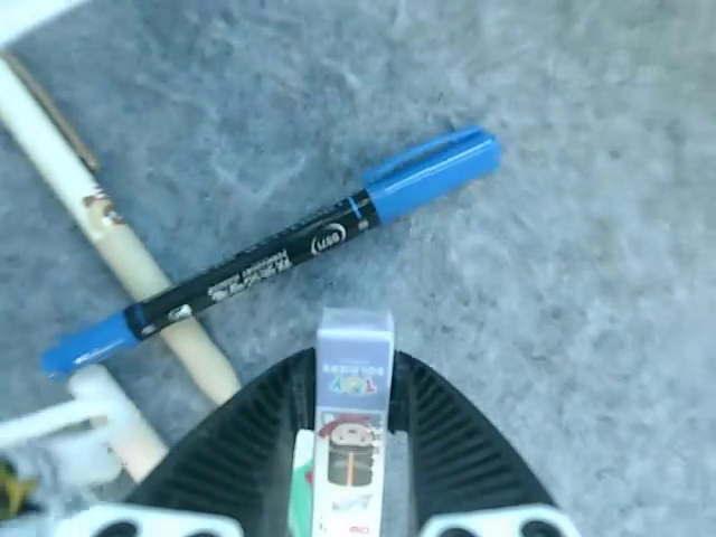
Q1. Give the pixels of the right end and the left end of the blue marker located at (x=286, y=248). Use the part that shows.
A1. (x=497, y=139) and (x=45, y=371)

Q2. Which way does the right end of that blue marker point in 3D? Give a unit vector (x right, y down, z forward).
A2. [0.89, -0.46, 0.00]

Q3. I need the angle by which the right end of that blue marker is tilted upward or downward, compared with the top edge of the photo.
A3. 27° upward

